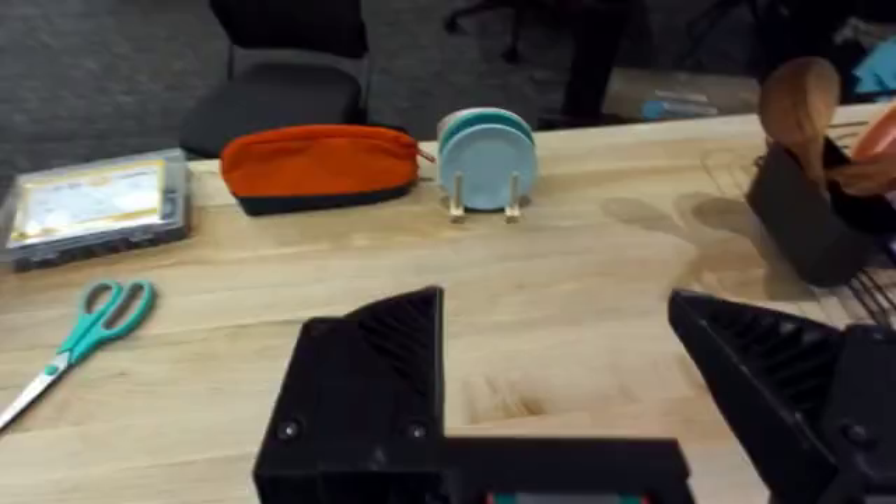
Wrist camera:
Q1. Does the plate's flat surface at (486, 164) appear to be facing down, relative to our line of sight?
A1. Yes.

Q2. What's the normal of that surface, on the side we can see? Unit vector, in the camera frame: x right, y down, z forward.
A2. [0.01, 0.68, -0.73]

